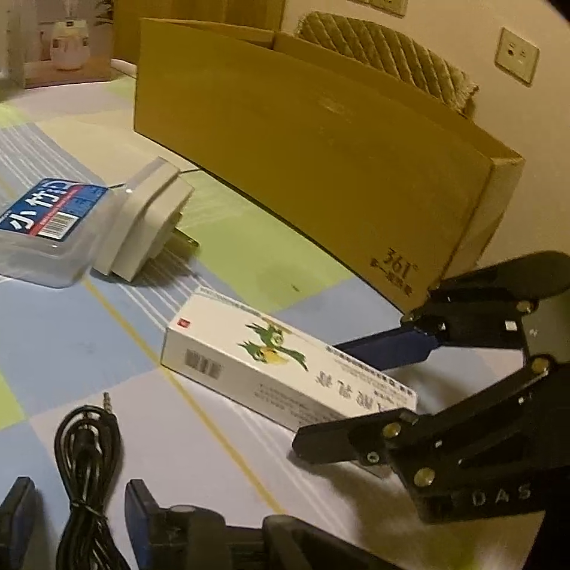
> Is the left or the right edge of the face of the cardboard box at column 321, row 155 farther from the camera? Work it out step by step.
Normal (right, down, forward): x=-0.62, y=0.31, z=-0.72
Result: the left edge
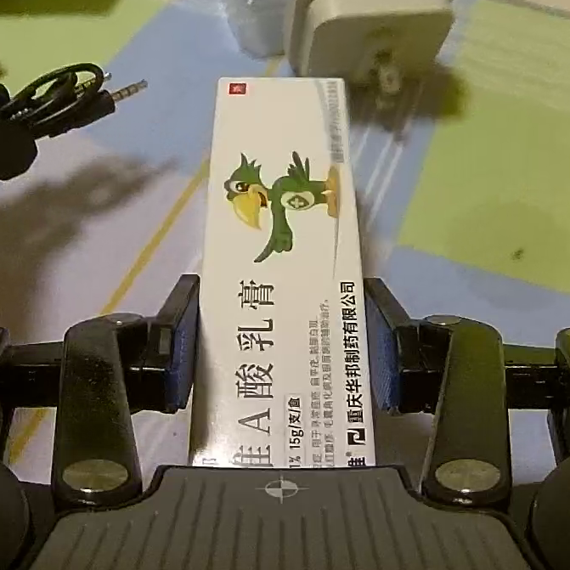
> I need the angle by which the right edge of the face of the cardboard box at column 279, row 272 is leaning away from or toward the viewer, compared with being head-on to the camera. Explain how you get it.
Normal (right, down, forward): x=-0.01, y=-0.46, z=-0.89
Result: 1 deg toward the viewer
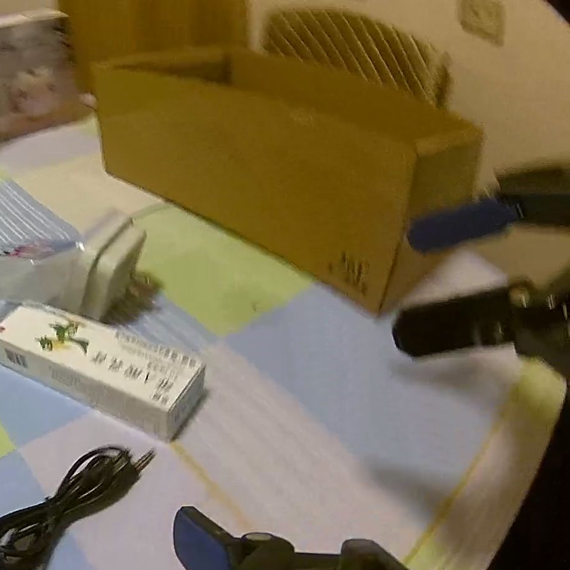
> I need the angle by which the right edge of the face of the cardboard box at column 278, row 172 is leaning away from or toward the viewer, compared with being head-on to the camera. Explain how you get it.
Normal (right, down, forward): x=-0.61, y=0.39, z=-0.69
Result: 38 deg toward the viewer
